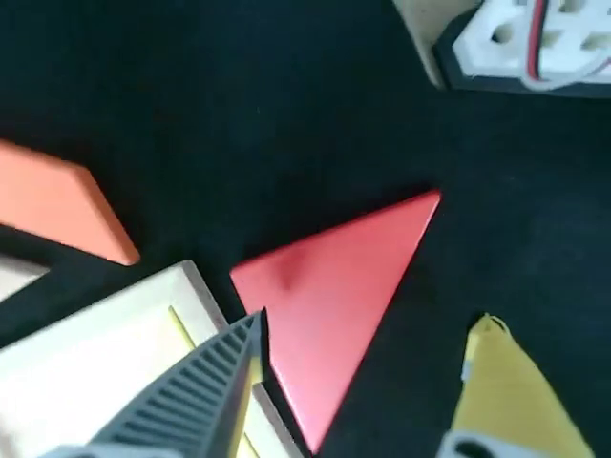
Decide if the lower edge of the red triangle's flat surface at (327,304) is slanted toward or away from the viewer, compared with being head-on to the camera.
away from the viewer
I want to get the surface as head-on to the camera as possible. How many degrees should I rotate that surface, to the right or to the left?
turn it 7° to the right
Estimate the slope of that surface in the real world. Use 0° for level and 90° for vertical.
1°
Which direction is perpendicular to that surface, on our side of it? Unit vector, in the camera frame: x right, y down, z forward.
[-0.15, 0.36, -0.92]
